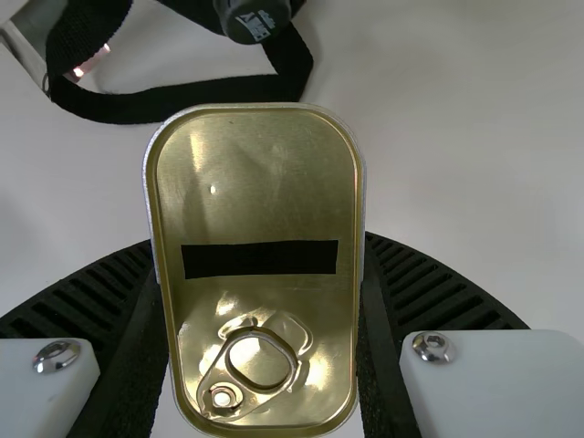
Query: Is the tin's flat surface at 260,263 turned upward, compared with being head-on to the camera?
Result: no
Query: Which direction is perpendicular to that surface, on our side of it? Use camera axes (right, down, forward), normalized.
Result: [0.01, 0.16, -0.99]
